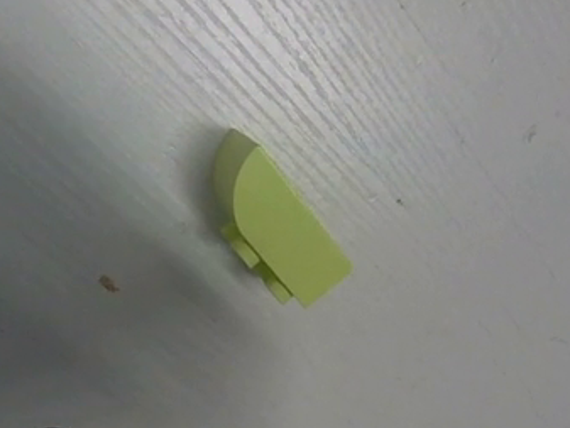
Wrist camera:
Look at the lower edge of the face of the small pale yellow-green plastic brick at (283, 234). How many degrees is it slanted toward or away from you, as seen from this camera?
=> 16° away.
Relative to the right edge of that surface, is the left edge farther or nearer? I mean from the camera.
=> Nearer.
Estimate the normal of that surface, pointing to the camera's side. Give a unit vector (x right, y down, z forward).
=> (0.28, 0.24, -0.93)
